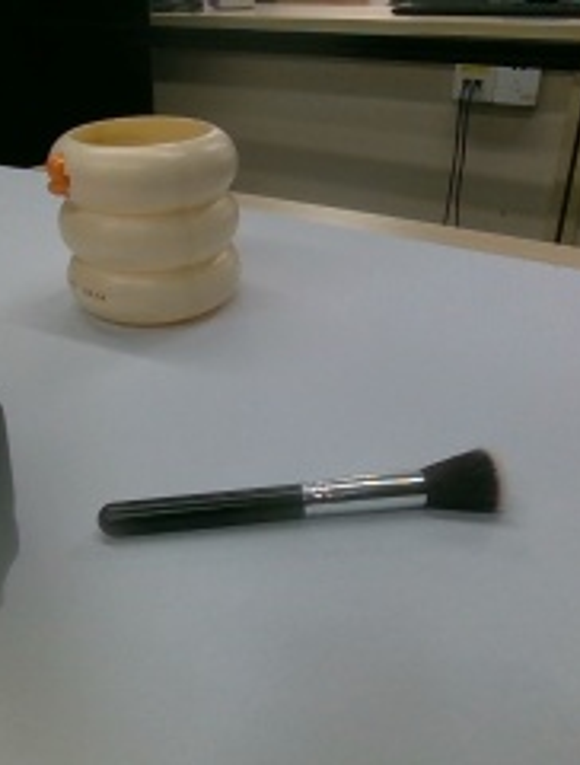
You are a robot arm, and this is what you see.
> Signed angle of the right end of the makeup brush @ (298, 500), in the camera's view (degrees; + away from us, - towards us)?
6
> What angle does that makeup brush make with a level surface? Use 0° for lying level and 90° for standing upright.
2°
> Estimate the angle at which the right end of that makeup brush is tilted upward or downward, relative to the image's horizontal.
up by 6°
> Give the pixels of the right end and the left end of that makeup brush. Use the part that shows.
(498, 478) and (100, 521)
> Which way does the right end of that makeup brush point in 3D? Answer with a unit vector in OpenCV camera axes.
x=0.99, y=-0.09, z=0.11
